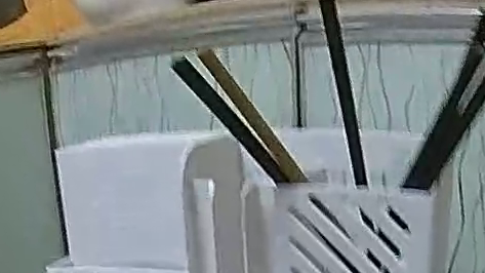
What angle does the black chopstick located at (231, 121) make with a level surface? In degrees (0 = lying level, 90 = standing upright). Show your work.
Ends: lower (286, 185); upper (174, 58)
Axis, upper to lower (right, down, forward): (0.62, 0.74, 0.28)
Up: (-0.05, -0.99, -0.10)
Result: 52 degrees.
